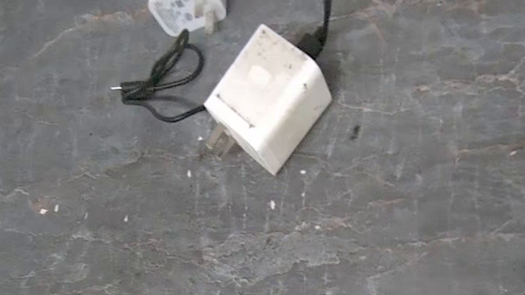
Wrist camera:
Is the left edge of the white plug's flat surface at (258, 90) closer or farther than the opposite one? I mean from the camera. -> farther
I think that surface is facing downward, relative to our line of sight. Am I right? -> no
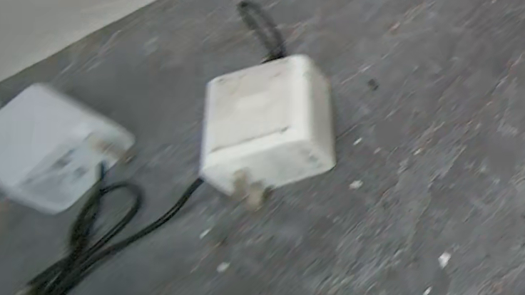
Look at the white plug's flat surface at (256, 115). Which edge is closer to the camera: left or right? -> the right edge
